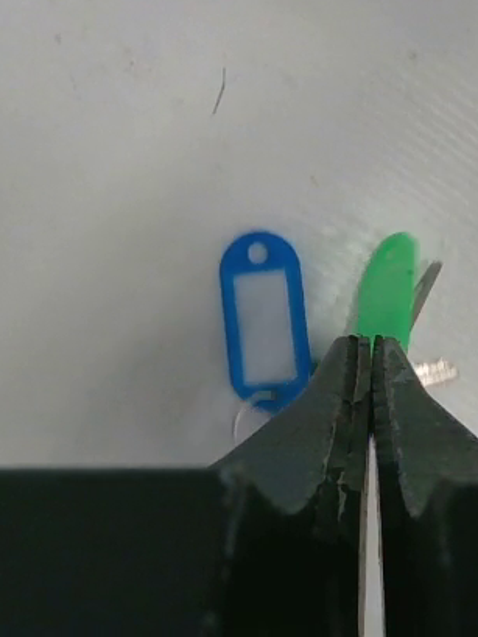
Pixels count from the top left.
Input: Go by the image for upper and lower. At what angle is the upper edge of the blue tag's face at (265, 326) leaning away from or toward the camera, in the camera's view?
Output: 0°.
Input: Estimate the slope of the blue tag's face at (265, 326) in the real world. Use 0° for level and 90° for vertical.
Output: 3°.
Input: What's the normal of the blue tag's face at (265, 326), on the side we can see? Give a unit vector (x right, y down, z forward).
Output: x=-0.02, y=-0.02, z=-1.00
